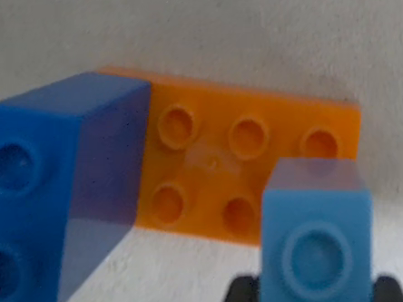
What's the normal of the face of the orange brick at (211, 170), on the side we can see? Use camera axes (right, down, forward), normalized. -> x=-0.24, y=0.18, z=-0.95
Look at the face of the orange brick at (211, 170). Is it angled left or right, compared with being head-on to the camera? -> left
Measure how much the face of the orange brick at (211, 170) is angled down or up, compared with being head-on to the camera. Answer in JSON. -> {"direction": "down", "degrees": 13}
